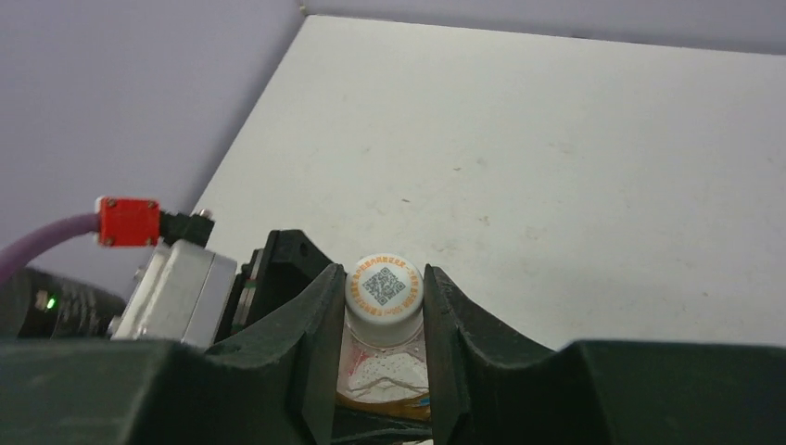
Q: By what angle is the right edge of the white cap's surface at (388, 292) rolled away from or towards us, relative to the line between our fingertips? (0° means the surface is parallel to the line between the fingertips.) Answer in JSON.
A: {"direction": "none", "degrees": 0}
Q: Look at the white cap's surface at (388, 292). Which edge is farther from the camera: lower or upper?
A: upper
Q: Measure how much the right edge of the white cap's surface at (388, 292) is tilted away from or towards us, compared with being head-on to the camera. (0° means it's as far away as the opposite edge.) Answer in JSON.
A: {"direction": "away", "degrees": 1}
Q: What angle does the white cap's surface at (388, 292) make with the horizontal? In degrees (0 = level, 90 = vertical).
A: 18 degrees
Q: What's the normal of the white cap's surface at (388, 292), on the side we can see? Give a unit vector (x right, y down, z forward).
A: x=0.02, y=-0.41, z=-0.91
